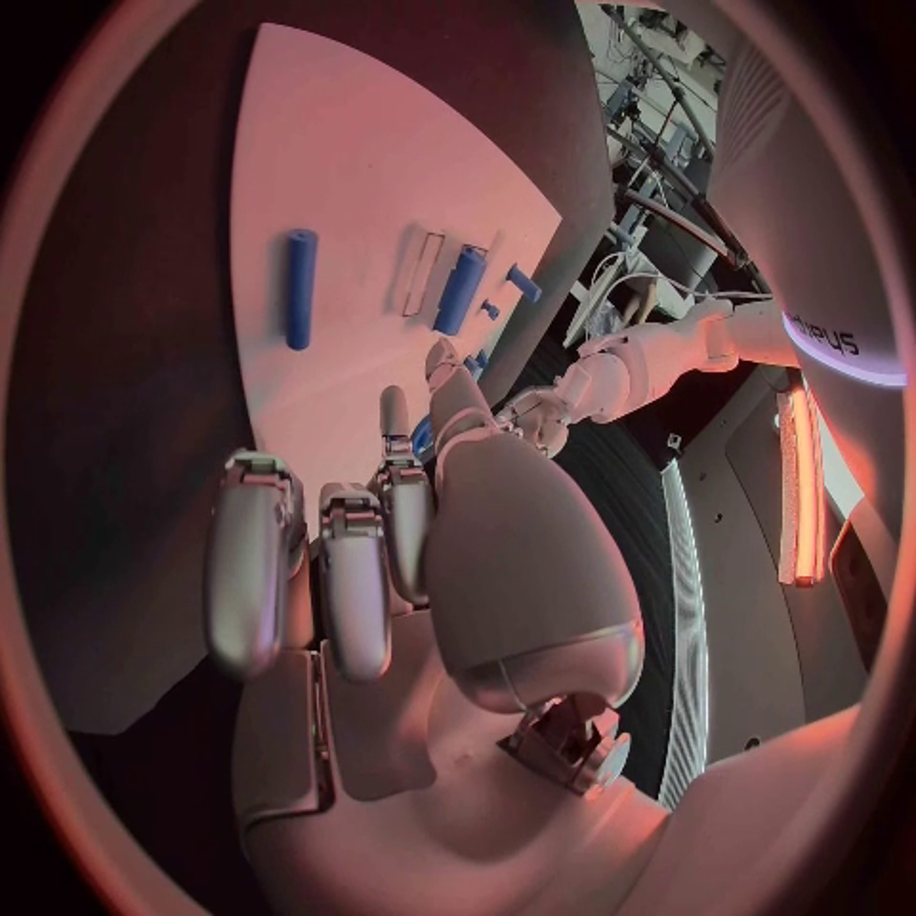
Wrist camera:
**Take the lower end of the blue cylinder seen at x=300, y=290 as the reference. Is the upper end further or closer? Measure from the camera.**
Closer

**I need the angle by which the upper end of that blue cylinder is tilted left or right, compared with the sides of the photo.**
Right by 4 degrees

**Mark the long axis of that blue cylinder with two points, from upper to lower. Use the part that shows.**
x=305, y=230 and x=297, y=350

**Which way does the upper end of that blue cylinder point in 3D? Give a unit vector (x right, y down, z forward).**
(0.41, -0.59, -0.69)

